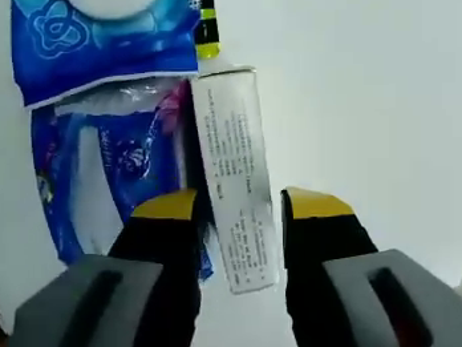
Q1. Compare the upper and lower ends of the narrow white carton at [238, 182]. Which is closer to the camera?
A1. Upper

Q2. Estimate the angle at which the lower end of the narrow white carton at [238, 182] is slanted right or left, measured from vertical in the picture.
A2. Right by 10°

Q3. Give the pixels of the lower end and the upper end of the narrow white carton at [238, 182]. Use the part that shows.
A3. [258, 291] and [220, 71]

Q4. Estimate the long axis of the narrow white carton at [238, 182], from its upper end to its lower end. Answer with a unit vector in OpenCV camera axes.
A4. [0.16, 0.93, 0.32]

